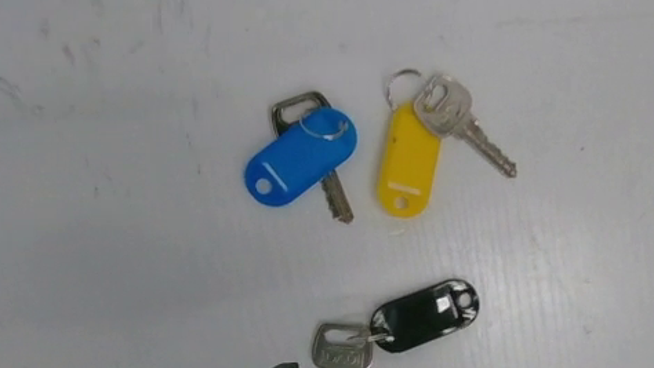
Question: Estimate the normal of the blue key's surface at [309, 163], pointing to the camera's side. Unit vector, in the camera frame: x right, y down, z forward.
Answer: [0.02, 0.00, -1.00]

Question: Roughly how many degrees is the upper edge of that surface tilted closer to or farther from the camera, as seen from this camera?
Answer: 2° farther.

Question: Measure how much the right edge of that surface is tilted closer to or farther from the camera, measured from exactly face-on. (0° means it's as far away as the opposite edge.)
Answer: 0°.

